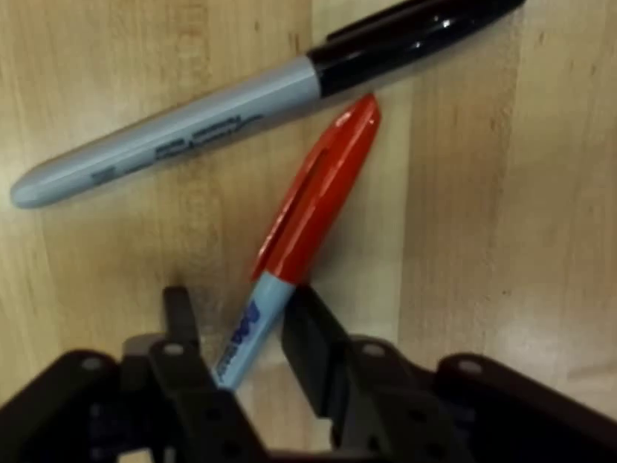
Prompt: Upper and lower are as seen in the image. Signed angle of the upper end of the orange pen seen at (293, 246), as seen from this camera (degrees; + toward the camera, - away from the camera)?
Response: 10

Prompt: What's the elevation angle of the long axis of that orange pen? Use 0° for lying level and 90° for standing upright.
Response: 3 deg

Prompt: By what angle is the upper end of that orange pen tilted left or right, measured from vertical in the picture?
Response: 26 deg right

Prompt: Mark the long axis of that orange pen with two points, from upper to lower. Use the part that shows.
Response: (369, 93) and (223, 387)

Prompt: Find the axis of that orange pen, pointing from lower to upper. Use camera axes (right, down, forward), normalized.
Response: x=0.43, y=-0.90, z=-0.12

